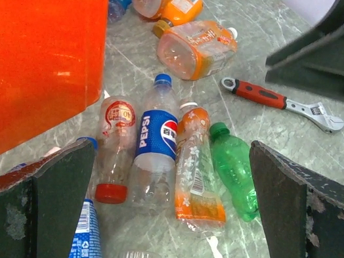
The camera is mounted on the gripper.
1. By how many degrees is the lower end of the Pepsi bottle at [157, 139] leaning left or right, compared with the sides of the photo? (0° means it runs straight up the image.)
5° left
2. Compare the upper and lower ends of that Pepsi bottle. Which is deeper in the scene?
the upper end
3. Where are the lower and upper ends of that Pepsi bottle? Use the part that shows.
[151, 209] and [163, 73]
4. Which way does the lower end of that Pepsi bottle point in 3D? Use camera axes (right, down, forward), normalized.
x=-0.04, y=0.80, z=-0.60
